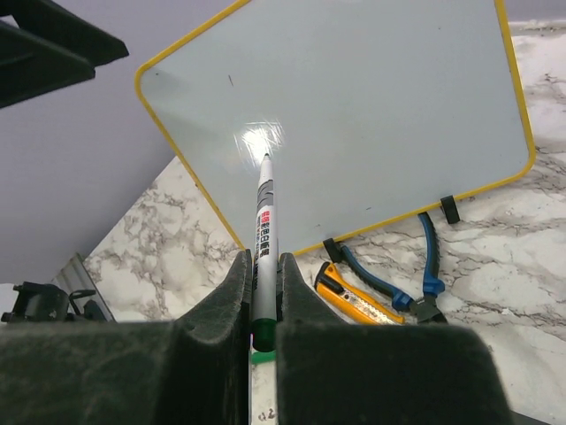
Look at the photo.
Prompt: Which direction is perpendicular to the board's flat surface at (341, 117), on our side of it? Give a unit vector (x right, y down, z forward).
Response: [-0.16, 0.48, -0.86]

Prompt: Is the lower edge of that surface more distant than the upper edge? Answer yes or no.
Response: Yes.

